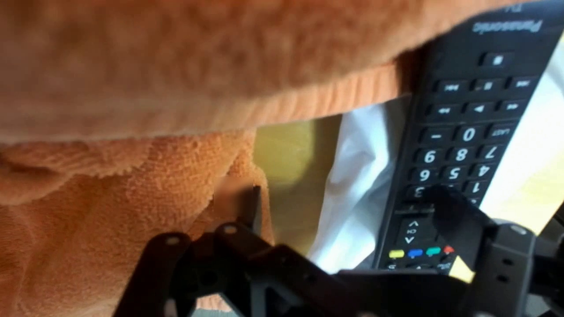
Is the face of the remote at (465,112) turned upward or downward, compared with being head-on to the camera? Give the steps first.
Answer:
Normal (right, down, forward): [0.08, 0.55, -0.83]
Result: down
